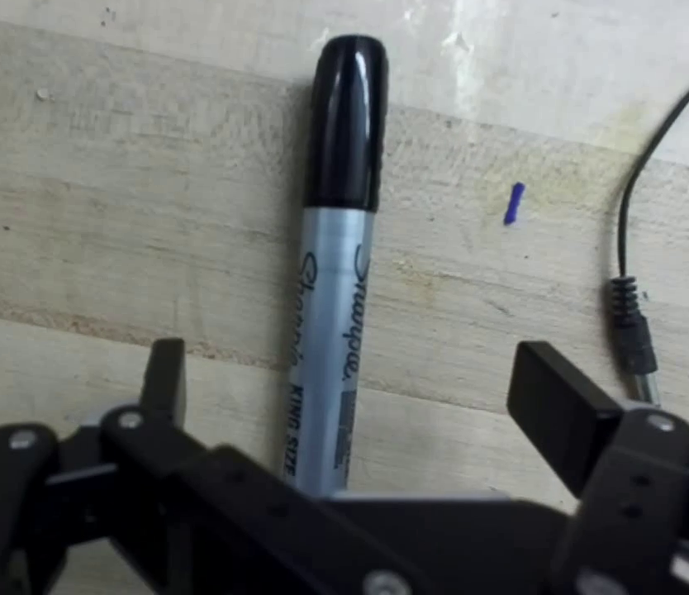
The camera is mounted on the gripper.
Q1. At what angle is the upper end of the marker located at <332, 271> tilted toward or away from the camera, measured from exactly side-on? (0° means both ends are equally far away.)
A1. Toward the camera by 1°

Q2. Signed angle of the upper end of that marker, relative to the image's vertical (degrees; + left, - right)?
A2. -6

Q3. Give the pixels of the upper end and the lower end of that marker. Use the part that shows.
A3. <355, 35> and <310, 495>

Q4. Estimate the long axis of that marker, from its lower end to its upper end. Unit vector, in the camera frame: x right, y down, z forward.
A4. (0.10, -0.99, -0.05)

